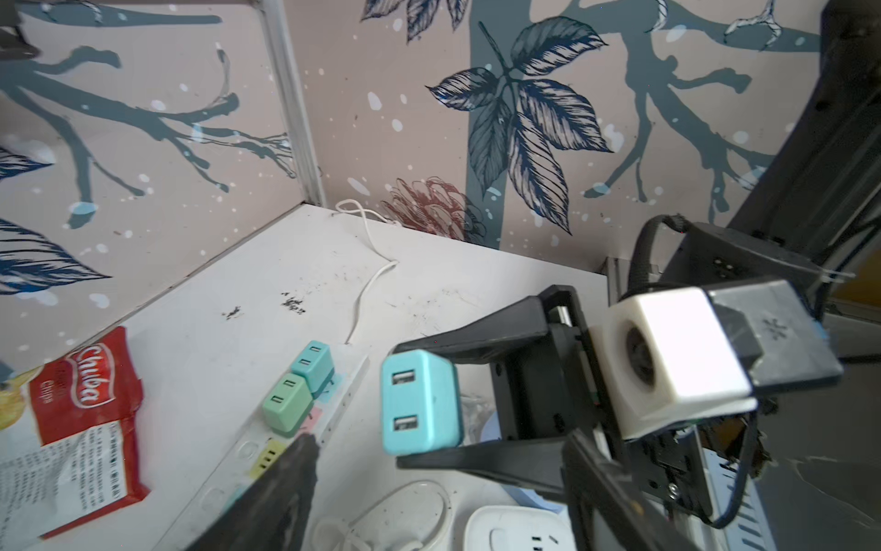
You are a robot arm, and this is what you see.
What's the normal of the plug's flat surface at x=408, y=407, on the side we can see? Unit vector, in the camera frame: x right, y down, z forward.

(-0.37, -0.34, -0.87)

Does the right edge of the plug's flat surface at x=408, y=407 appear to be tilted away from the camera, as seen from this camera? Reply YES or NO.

NO

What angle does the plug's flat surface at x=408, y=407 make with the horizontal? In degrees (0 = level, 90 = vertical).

37 degrees

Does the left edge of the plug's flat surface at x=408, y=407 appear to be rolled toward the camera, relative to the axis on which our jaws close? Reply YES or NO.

NO

